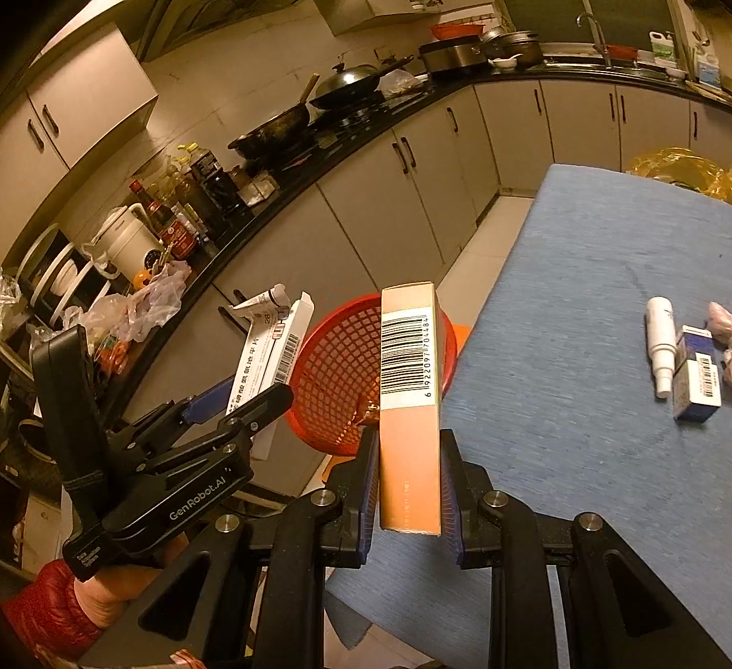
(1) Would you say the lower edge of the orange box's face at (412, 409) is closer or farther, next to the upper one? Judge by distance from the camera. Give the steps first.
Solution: Normal (right, down, forward): (-0.42, -0.41, -0.81)
Result: closer
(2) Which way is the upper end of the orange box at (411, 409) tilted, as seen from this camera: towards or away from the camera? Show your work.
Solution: Ends: upper (411, 282); lower (410, 536)
Axis, lower to upper (right, down, forward): (0.06, -0.90, 0.43)
Result: away from the camera
